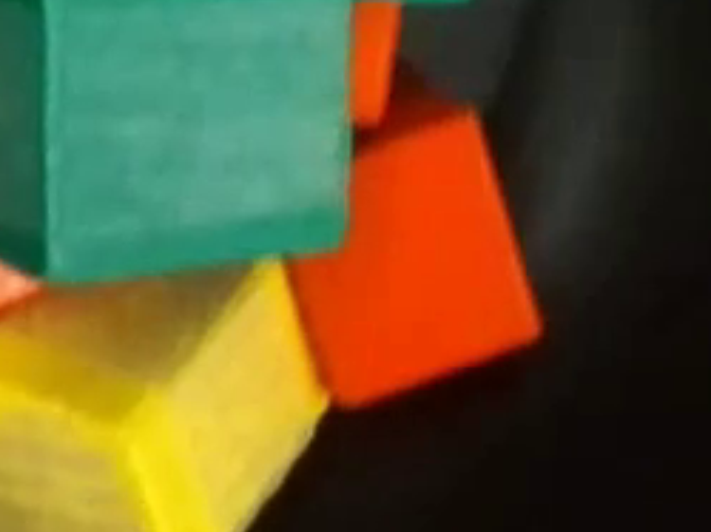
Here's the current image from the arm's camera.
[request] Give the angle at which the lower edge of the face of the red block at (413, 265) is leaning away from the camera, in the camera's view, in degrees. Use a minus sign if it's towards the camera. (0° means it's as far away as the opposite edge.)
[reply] 18
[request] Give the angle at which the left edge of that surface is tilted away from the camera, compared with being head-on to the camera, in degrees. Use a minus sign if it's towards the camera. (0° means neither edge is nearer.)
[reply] -18
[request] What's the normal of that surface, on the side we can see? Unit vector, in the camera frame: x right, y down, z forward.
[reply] x=0.27, y=0.30, z=-0.92
